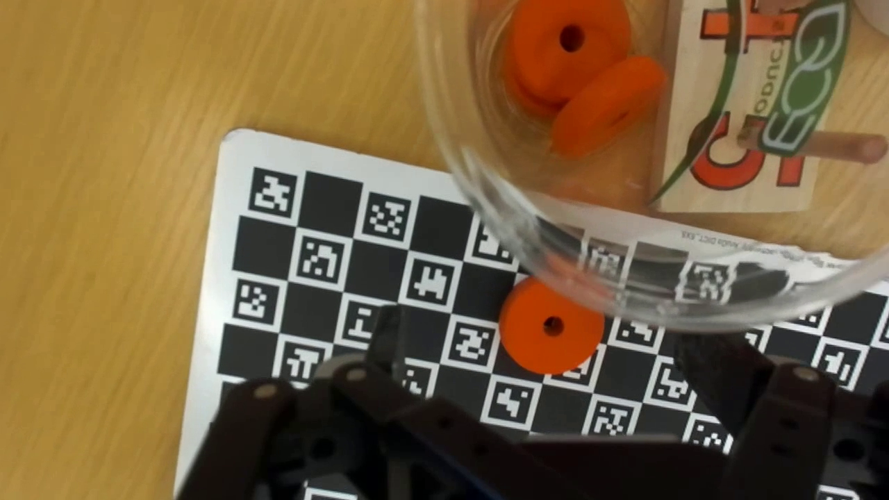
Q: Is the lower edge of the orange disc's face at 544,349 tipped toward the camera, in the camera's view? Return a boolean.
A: False
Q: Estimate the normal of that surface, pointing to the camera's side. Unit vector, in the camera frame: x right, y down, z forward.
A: x=0.00, y=0.20, z=-0.98
